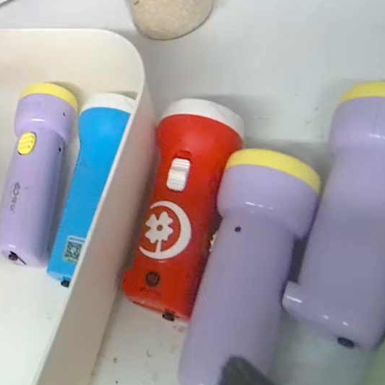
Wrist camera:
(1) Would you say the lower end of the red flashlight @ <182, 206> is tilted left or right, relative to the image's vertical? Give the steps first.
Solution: Ends: lower <158, 316>; upper <204, 100>
Result: Left
